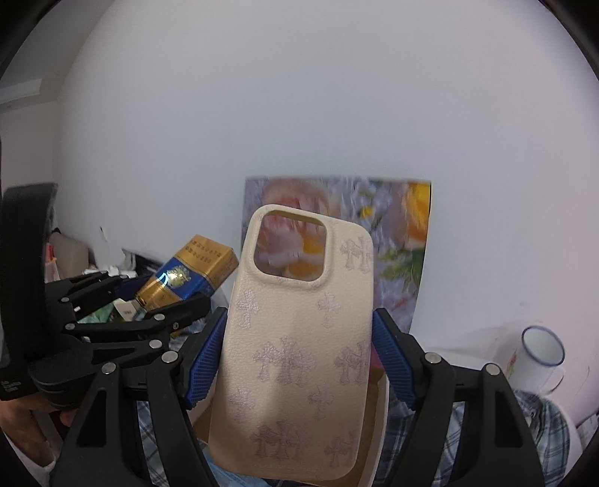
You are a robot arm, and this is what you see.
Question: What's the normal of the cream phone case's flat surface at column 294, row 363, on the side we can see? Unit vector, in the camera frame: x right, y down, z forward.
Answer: [0.17, -0.50, -0.85]

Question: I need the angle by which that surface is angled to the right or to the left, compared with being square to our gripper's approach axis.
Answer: 13° to the right

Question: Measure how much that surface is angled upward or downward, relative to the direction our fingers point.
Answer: 43° upward

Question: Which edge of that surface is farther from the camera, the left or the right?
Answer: the right edge

